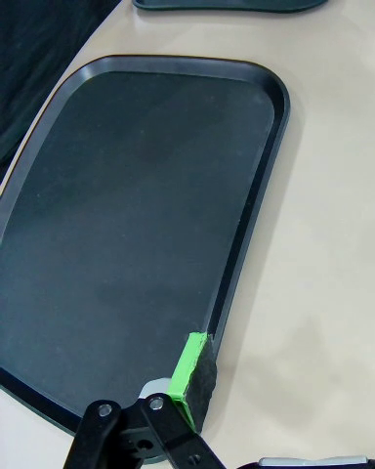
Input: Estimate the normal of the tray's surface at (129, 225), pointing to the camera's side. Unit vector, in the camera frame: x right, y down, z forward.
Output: [-0.30, -0.31, -0.90]
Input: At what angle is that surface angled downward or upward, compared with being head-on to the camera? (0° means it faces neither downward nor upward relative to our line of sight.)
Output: Up by 22°
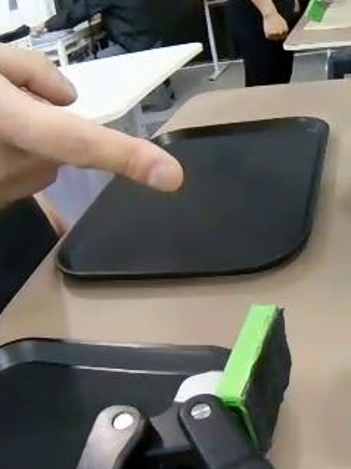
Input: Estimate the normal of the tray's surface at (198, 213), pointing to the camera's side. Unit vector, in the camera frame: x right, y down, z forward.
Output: [-0.26, -0.84, -0.48]
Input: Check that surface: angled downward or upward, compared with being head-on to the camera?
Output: Up
